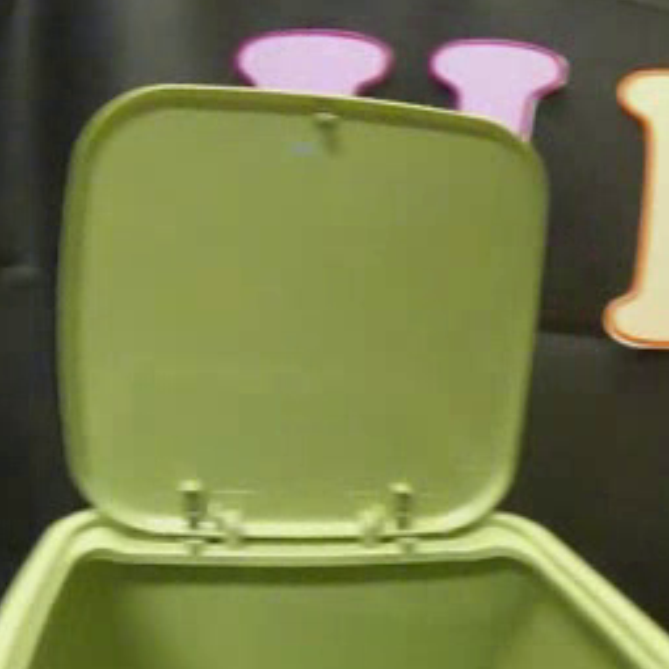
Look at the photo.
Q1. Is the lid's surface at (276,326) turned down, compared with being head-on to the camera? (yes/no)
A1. yes

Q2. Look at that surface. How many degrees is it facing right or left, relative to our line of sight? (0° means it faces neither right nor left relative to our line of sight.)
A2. right by 4 degrees

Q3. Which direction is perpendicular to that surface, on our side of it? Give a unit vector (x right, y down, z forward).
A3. (0.14, 0.19, -0.97)

